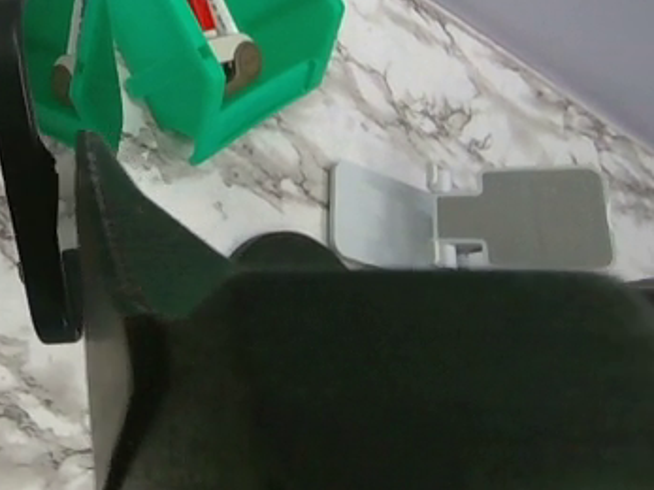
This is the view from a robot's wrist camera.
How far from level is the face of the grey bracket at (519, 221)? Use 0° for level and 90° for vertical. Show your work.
Normal (right, down, forward): (-0.34, -0.17, -0.92)
Up: (0.70, -0.12, -0.71)
Result: 64°

